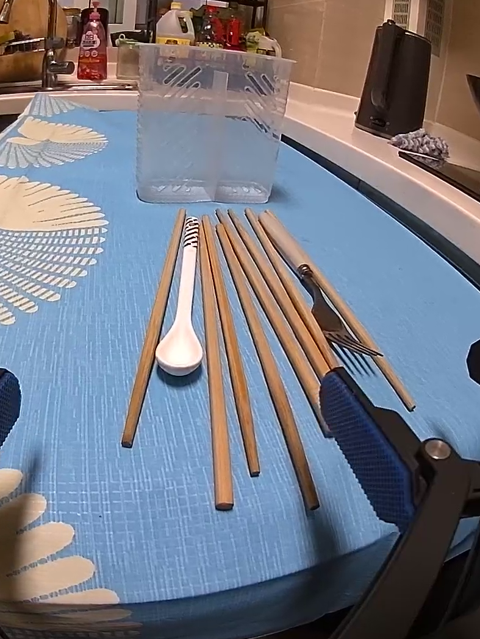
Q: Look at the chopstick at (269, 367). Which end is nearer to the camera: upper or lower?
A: the lower end
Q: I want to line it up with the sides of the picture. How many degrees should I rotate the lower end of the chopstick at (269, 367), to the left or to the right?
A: turn it 18 deg to the left
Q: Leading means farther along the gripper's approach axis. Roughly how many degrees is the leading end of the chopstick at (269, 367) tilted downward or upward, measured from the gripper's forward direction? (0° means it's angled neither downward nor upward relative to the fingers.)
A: 16 deg upward
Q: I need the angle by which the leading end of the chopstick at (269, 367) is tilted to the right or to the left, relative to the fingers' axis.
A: 3 deg to the left
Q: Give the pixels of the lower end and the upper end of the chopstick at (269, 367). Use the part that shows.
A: (313, 510) and (218, 224)
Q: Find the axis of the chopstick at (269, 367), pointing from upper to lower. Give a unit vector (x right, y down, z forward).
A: x=0.20, y=0.64, z=-0.74
